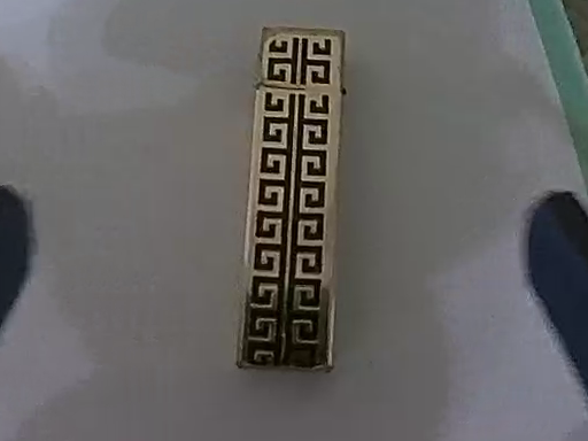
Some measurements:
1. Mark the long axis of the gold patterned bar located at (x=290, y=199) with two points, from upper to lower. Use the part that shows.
(x=298, y=27) and (x=281, y=369)
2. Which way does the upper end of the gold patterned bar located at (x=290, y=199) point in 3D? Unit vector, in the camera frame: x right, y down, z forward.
x=0.05, y=-0.99, z=0.16
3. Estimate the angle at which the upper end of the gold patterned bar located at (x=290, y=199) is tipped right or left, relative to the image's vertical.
3° right
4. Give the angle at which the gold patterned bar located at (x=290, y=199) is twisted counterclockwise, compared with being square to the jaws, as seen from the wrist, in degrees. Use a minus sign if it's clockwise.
-4
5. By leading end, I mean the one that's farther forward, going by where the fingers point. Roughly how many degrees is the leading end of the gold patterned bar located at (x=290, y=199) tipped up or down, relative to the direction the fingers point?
48° up
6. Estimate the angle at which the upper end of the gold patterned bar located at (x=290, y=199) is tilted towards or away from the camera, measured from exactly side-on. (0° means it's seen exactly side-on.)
12° away from the camera
